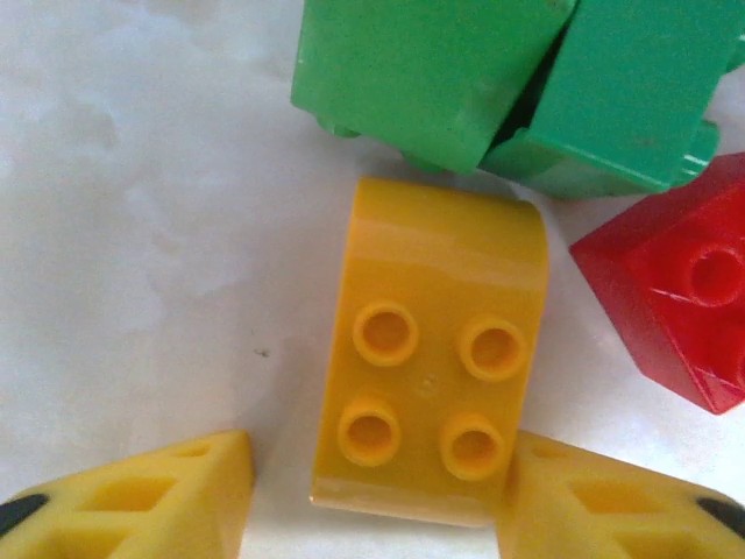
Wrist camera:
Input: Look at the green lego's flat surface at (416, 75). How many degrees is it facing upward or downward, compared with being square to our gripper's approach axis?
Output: down by 22°
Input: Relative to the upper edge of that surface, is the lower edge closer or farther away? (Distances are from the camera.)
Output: farther away
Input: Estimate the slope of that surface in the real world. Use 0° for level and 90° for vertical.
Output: 42°
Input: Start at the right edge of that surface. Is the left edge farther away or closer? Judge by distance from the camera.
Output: farther away
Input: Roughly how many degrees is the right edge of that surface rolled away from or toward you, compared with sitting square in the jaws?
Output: toward by 15°
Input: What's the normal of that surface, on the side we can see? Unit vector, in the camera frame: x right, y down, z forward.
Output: [-0.25, 0.71, -0.66]
